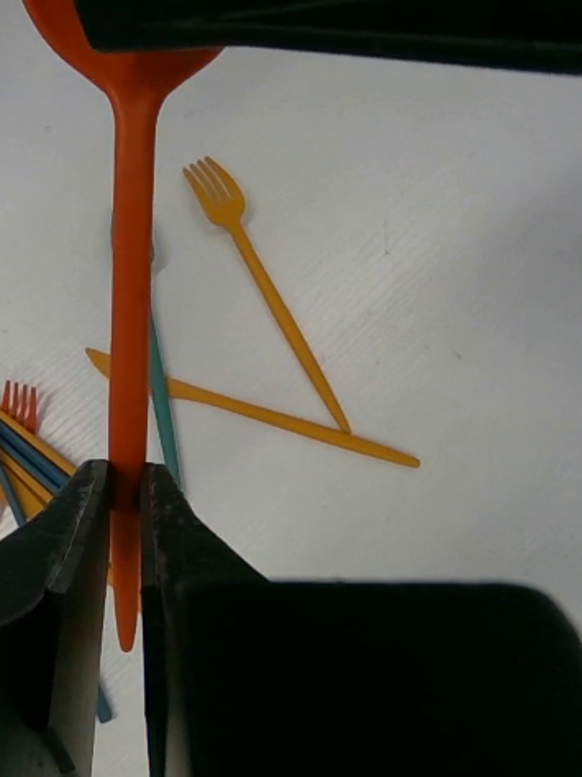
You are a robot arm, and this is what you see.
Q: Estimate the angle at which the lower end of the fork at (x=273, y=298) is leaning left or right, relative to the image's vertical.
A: right by 29 deg
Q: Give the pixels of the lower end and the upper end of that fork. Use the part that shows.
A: (x=347, y=434) and (x=198, y=160)
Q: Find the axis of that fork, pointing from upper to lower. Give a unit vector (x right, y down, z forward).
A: (0.46, 0.88, -0.04)
